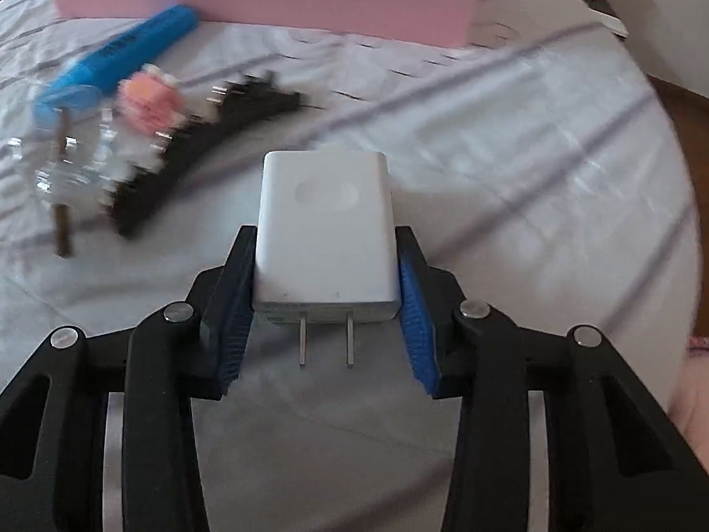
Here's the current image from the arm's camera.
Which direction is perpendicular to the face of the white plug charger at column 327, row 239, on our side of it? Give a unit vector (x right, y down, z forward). [0.07, -0.35, -0.93]
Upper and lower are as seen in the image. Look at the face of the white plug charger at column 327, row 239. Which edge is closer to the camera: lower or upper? The lower edge
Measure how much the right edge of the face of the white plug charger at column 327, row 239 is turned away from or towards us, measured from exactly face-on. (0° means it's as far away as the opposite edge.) 1 degree away from us
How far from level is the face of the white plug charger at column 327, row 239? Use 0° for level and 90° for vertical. 3 degrees
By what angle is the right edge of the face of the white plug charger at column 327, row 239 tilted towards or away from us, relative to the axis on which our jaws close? 0 degrees
